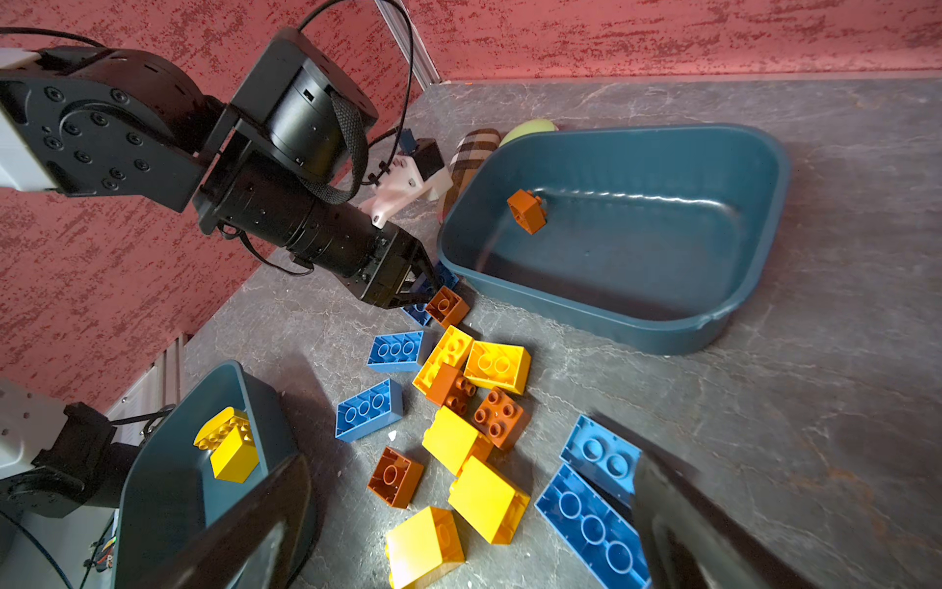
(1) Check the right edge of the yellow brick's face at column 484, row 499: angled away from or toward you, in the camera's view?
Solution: toward me
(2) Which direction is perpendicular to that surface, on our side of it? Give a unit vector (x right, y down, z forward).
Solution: (-0.44, -0.53, -0.73)
